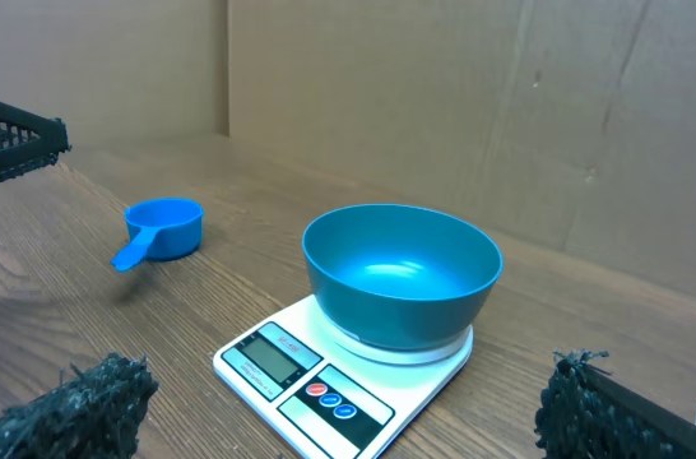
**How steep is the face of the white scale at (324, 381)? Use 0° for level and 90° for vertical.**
6 degrees

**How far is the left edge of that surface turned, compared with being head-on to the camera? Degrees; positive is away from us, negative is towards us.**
3

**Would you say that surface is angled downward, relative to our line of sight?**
no

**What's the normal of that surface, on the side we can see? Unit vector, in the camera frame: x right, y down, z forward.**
(0.00, -0.87, -0.50)

